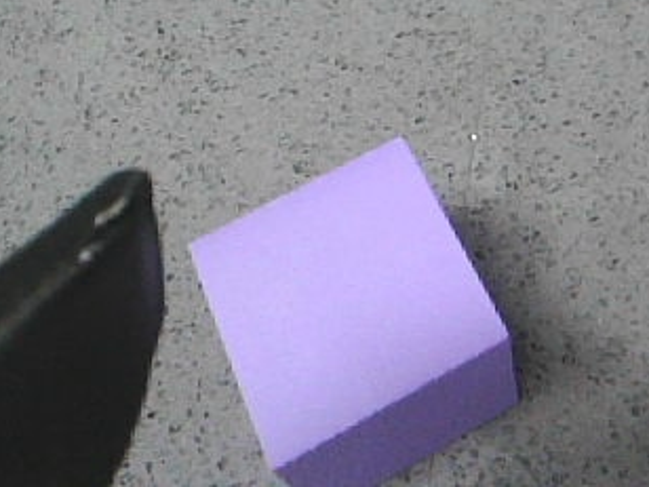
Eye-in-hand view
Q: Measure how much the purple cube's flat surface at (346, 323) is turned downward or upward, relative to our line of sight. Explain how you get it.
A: Normal (right, down, forward): [-0.18, -0.35, -0.92]
Result: up by 17°
